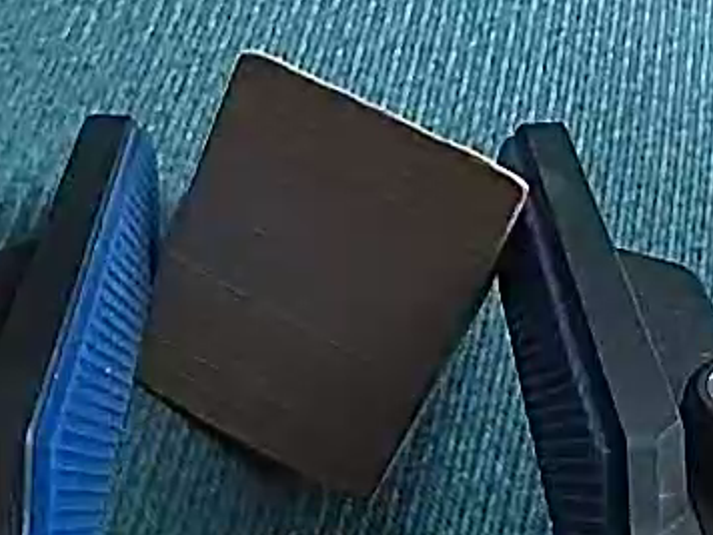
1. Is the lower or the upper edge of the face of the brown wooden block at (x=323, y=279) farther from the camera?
The lower edge.
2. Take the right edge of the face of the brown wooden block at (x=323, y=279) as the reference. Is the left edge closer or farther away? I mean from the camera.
Farther away.
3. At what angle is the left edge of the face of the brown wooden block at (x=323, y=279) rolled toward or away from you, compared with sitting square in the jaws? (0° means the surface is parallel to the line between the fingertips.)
Away from me by 19 deg.
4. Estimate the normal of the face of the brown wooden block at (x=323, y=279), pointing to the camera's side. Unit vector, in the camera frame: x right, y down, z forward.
x=-0.28, y=0.31, z=-0.91
